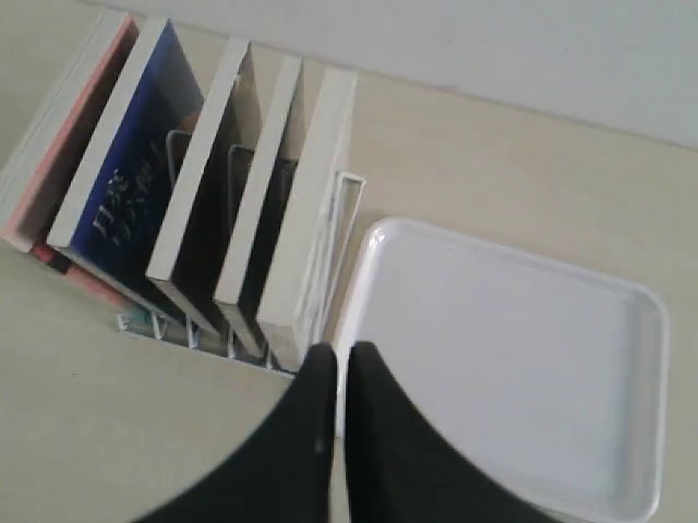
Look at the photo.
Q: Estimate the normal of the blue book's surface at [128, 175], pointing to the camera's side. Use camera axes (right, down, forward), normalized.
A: (0.98, 0.18, -0.12)
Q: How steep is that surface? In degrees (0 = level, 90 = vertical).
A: 86°
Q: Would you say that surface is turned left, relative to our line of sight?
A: no
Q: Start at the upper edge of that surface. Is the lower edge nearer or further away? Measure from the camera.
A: further away
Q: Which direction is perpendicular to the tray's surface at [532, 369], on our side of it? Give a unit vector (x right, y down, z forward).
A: (0.02, -0.33, -0.94)
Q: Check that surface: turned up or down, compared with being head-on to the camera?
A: up
